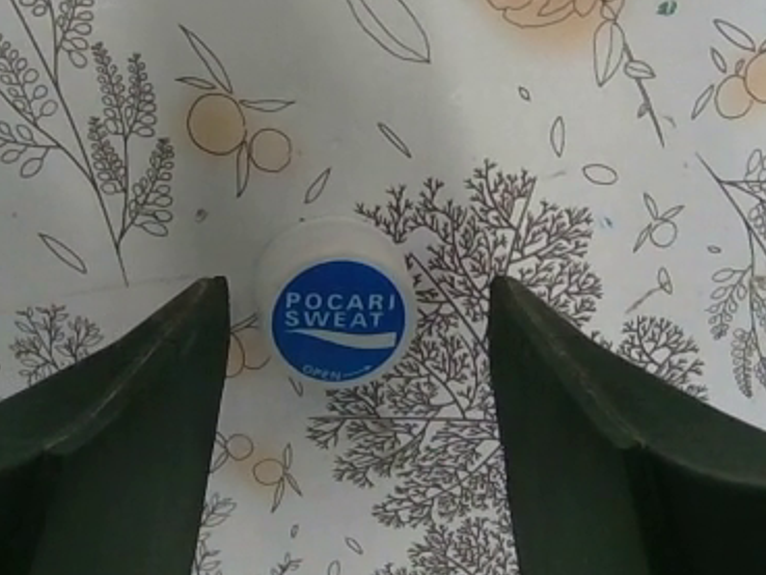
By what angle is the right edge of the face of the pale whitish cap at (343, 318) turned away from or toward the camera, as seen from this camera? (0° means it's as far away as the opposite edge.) away by 6°
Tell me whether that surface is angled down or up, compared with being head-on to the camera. down
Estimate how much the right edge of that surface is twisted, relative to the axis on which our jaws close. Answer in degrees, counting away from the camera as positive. 7
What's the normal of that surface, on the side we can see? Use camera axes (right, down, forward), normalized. (0.14, 0.42, -0.90)
